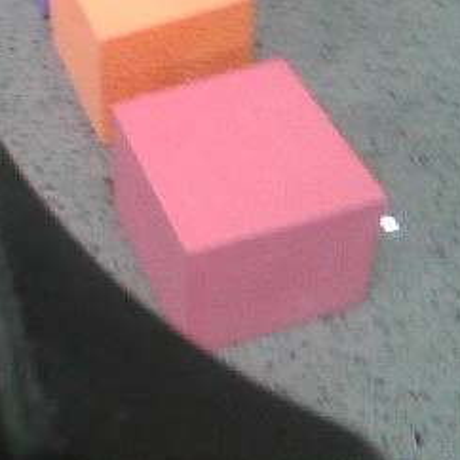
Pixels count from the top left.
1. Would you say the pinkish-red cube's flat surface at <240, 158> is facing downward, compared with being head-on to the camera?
No.
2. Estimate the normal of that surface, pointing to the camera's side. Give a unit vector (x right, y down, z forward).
x=0.05, y=-0.57, z=-0.82
